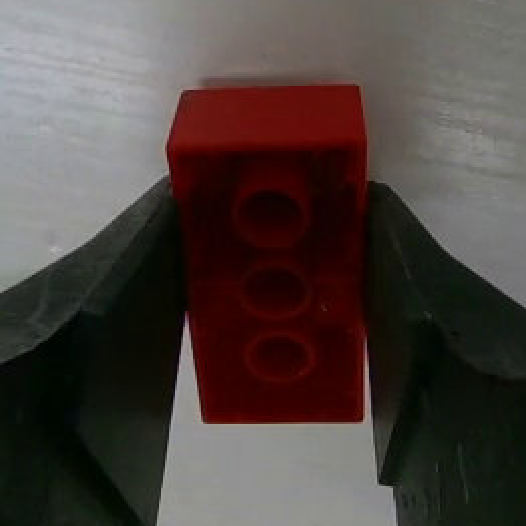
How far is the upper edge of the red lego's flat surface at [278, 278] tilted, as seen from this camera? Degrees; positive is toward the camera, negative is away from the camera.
38

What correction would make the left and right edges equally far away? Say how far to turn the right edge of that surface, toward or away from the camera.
turn it away from the camera by 3 degrees

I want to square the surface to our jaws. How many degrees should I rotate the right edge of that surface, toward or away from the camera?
0 degrees

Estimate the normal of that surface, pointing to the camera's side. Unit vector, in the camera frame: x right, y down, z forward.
[-0.06, 0.61, -0.79]

